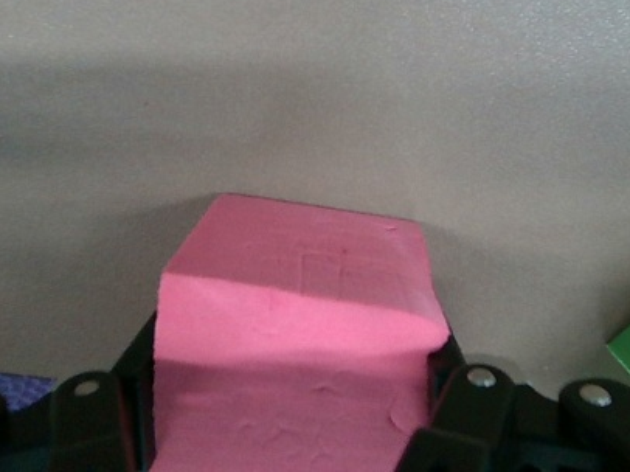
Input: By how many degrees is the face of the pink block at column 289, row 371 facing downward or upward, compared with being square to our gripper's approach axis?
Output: up by 2 deg
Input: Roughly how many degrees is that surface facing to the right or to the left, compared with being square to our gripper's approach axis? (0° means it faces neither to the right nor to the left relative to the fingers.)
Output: right by 2 deg
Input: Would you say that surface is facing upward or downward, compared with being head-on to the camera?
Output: down
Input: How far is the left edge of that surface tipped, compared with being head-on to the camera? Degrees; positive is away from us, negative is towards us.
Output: 2
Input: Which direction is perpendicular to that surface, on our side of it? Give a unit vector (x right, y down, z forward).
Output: x=0.00, y=0.29, z=-0.96
